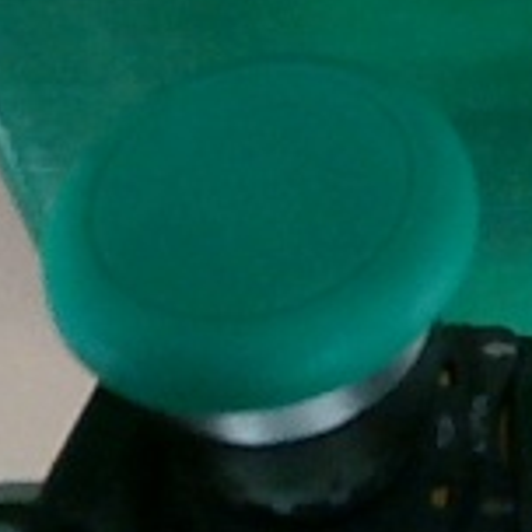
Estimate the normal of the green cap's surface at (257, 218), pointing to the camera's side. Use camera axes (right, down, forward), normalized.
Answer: x=-0.16, y=-0.60, z=-0.78
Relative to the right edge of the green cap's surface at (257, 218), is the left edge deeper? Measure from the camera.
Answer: Yep.
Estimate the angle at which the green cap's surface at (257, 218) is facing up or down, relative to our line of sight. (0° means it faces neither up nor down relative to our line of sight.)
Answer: 40° up.
